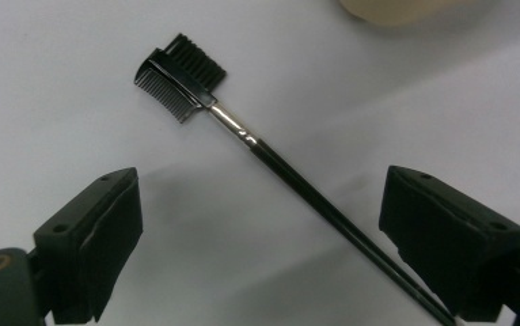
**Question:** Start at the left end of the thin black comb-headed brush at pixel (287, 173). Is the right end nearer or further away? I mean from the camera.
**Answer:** further away

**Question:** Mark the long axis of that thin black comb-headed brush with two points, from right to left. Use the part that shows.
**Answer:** (452, 325) and (153, 50)

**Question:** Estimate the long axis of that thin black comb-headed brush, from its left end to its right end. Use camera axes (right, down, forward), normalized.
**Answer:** (0.73, 0.67, 0.12)

